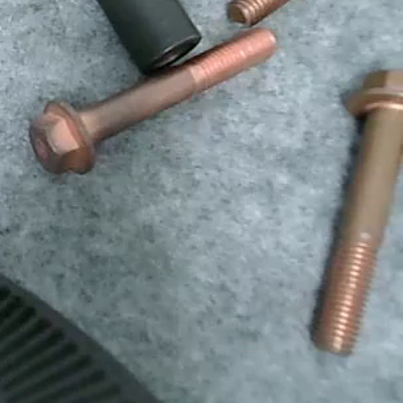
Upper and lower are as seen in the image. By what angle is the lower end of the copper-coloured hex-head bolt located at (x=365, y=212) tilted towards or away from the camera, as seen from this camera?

Towards by 16 degrees.

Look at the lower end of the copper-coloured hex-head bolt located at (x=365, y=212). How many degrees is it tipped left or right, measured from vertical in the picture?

Left by 13 degrees.

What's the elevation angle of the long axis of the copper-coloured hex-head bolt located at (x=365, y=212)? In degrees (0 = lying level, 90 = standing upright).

5 degrees.

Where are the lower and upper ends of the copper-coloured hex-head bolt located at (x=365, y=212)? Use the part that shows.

(x=334, y=352) and (x=397, y=70)

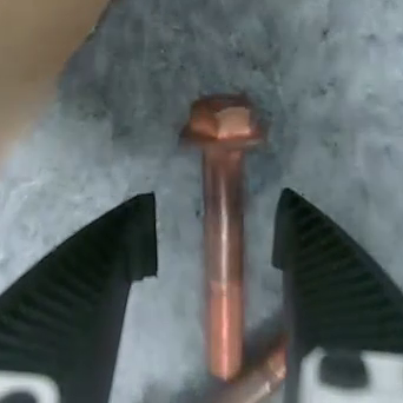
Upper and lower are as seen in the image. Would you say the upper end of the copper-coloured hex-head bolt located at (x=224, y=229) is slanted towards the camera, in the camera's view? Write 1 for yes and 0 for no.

1

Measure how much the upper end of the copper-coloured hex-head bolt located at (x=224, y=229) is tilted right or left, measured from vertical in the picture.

0 degrees.

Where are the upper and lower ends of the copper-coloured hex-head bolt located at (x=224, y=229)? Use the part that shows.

(x=224, y=95) and (x=223, y=379)

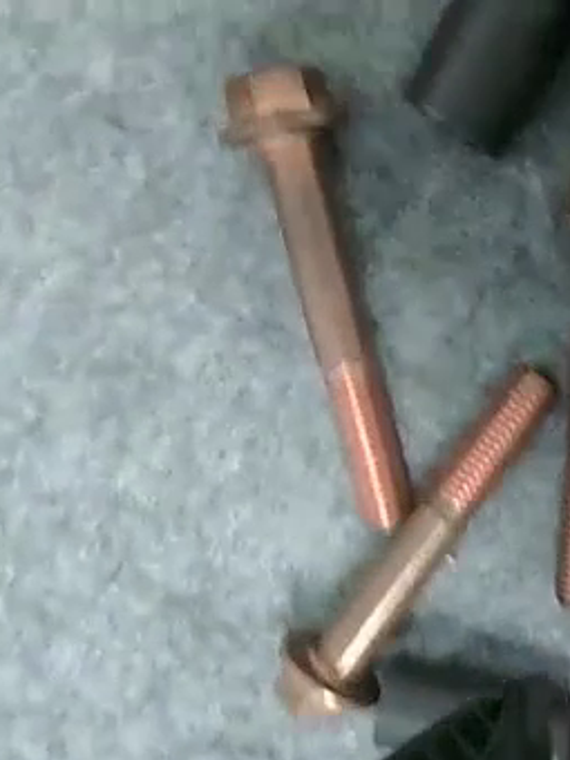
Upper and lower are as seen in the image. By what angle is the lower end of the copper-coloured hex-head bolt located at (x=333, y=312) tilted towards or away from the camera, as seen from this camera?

Away by 6 degrees.

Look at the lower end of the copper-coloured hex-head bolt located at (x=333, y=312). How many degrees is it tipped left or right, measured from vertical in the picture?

Right by 17 degrees.

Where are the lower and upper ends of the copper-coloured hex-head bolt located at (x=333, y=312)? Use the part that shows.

(x=397, y=526) and (x=260, y=68)

